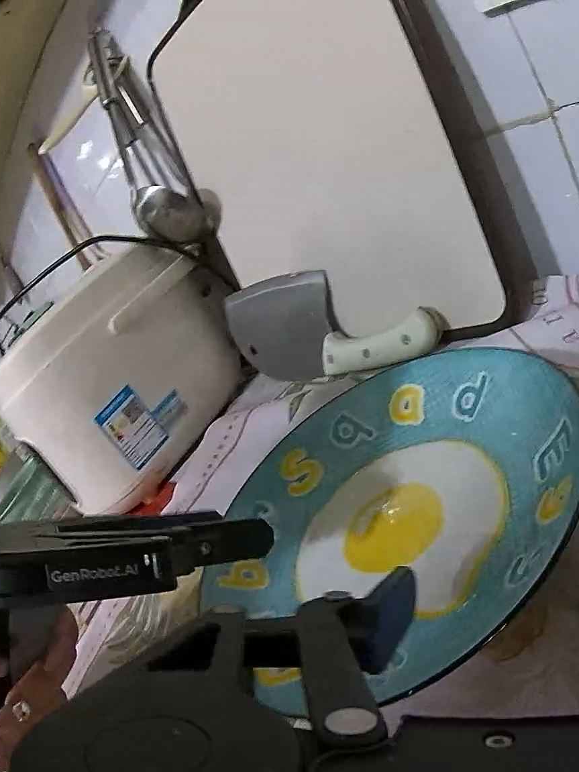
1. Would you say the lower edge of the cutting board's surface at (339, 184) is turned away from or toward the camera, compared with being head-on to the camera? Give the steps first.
Normal (right, down, forward): (-0.67, 0.53, -0.52)
Result: away from the camera
